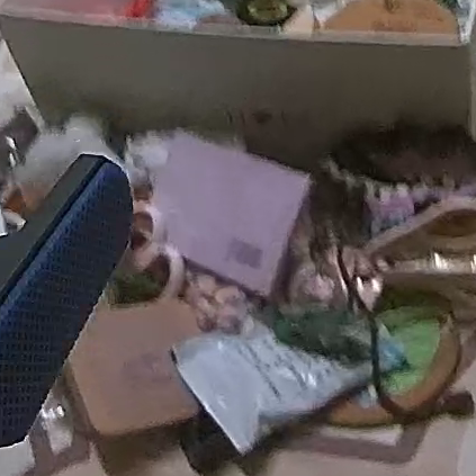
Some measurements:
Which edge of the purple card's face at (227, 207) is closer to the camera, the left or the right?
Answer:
the right edge
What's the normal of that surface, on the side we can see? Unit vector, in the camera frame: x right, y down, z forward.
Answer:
[-0.54, -0.16, -0.82]
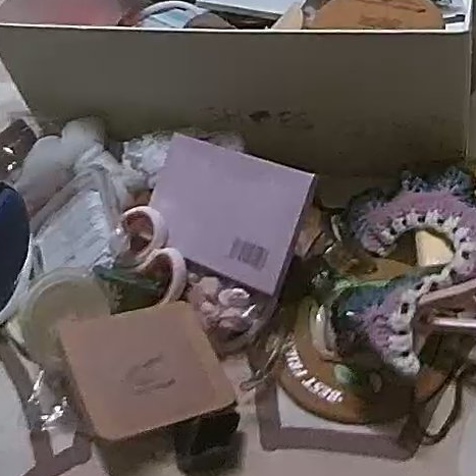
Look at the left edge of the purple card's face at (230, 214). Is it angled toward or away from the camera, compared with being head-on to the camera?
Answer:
away from the camera
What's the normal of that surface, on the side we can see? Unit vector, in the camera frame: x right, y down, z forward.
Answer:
[-0.52, -0.12, -0.85]
